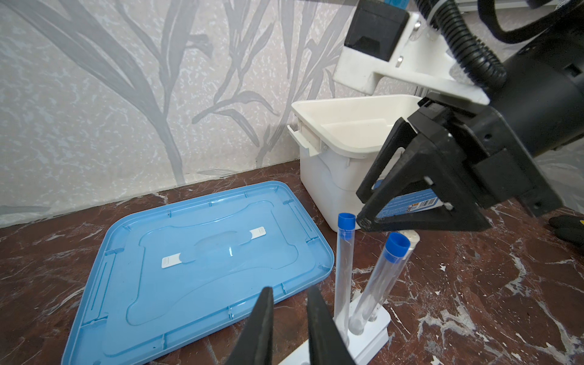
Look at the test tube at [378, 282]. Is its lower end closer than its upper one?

Nope.

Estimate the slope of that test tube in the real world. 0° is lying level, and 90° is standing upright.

88 deg.

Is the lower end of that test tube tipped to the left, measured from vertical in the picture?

Yep.

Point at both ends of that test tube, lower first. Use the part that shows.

[352, 333] and [403, 235]

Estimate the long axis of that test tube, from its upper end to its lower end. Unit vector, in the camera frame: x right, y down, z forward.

[-0.08, 0.82, 0.57]

